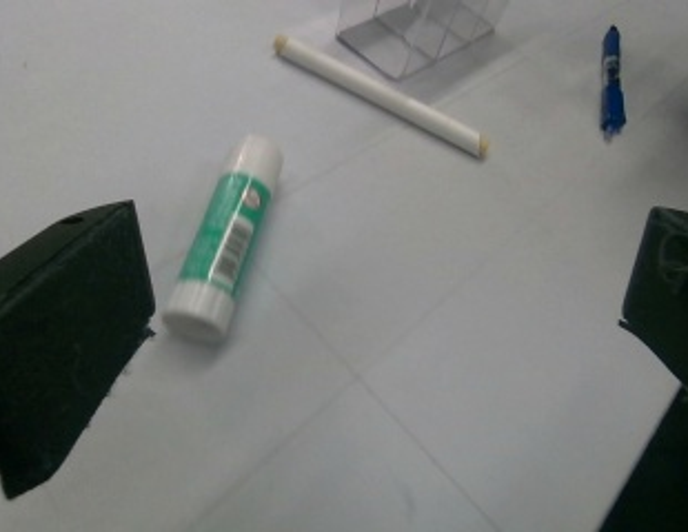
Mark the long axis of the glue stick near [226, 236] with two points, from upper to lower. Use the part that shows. [263, 137] and [189, 336]
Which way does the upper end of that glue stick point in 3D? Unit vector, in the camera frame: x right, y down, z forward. x=0.17, y=-0.83, z=0.54
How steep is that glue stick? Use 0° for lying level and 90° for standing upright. 1°
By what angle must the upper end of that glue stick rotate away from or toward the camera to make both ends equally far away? Turn it toward the camera by 34°
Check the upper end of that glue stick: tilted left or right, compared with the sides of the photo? Right
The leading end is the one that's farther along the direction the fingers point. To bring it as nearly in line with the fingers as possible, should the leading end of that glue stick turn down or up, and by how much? Turn it down by 39°
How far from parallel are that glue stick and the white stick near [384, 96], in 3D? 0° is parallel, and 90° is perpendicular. 71°
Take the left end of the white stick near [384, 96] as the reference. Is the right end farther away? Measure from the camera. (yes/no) No
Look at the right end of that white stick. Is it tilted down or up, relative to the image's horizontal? Down
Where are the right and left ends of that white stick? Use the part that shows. [488, 149] and [275, 40]
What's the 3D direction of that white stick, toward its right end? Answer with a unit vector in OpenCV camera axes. x=0.87, y=0.48, z=-0.12
